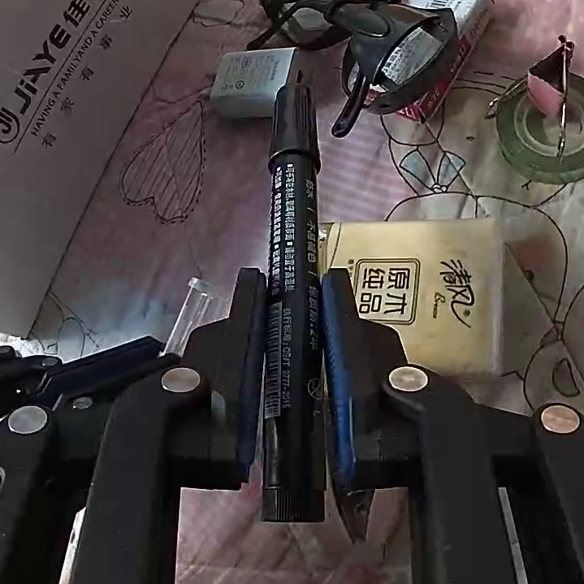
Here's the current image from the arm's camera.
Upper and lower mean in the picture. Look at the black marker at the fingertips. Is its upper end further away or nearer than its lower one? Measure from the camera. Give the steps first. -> Ends: upper (295, 84); lower (292, 522)
Axis, lower to upper (right, down, forward): [0.01, -0.90, 0.44]
Result: Further away
